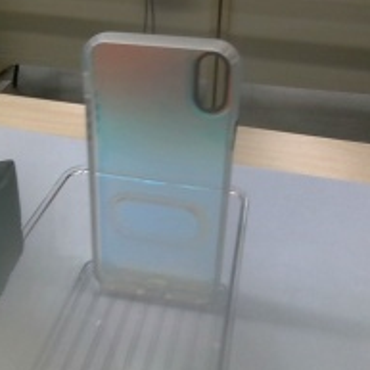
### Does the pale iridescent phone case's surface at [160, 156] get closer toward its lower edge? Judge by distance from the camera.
no

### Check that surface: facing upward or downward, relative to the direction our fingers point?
down

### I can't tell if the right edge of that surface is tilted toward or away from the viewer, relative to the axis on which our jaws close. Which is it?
toward

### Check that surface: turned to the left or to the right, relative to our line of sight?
left

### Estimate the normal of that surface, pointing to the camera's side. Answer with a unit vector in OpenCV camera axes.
x=-0.16, y=0.56, z=-0.81

